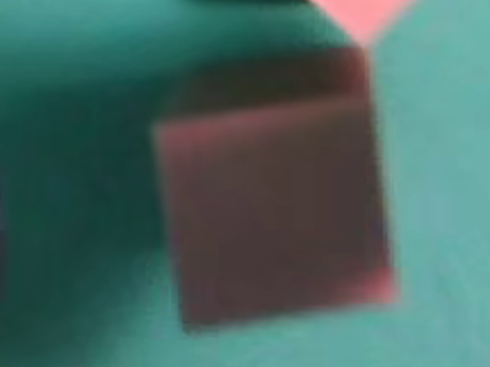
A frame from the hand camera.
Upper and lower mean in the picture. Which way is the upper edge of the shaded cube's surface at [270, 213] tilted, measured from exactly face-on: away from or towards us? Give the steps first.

Normal (right, down, forward): [-0.09, 0.36, -0.93]
Result: towards

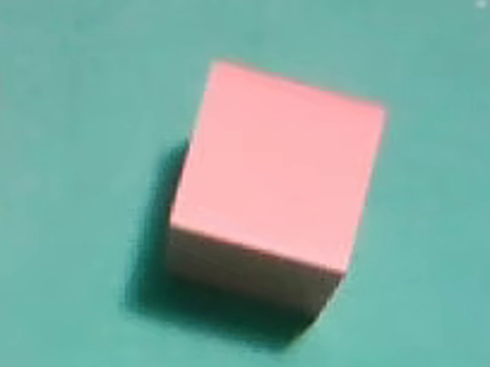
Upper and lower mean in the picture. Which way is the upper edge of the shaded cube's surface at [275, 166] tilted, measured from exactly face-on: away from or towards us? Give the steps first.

Normal (right, down, forward): [0.03, -0.31, -0.95]
Result: away

